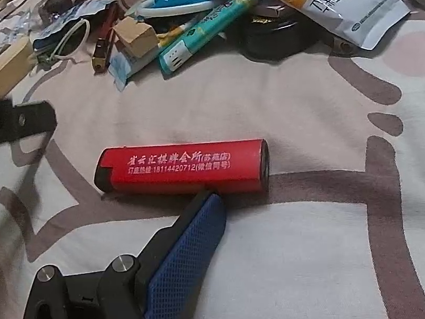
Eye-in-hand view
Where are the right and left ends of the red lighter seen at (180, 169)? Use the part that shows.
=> (269, 164) and (93, 170)
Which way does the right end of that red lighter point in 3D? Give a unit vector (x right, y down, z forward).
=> (0.90, -0.06, -0.43)
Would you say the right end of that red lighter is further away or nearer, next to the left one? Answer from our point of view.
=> nearer
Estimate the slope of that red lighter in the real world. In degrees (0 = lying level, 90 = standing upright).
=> 1 degree
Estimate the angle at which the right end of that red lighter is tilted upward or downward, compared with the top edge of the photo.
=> up by 2 degrees
